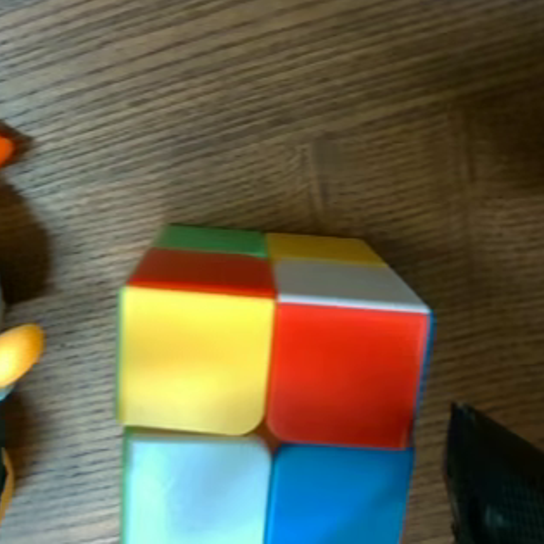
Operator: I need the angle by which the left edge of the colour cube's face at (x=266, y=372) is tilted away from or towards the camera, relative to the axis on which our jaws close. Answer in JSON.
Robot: {"direction": "towards", "degrees": 1}
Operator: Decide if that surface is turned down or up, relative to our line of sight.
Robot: down
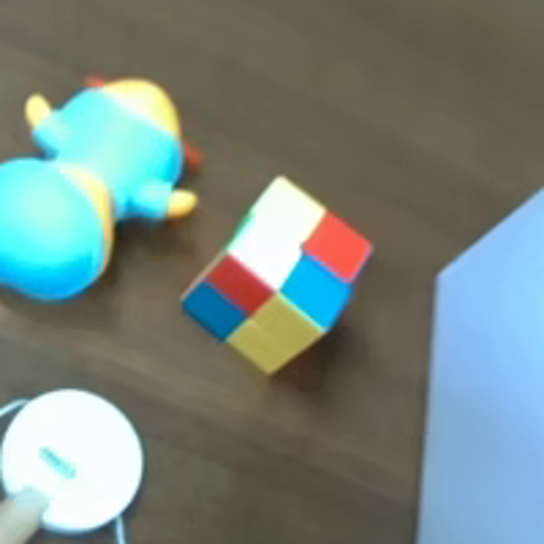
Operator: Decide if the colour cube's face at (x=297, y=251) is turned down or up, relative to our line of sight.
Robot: up
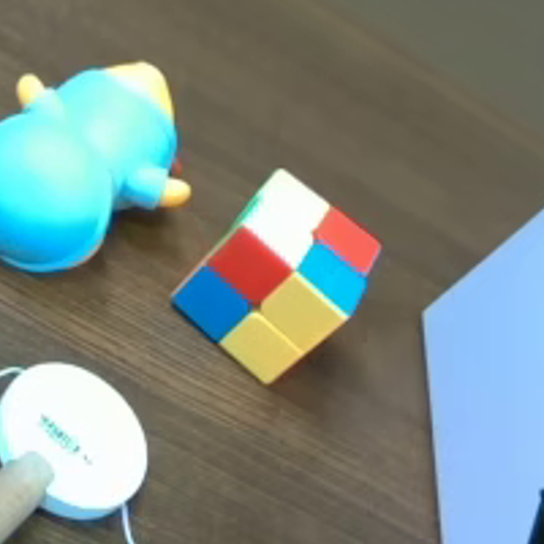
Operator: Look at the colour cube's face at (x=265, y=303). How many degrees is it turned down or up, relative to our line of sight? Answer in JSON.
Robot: {"direction": "down", "degrees": 33}
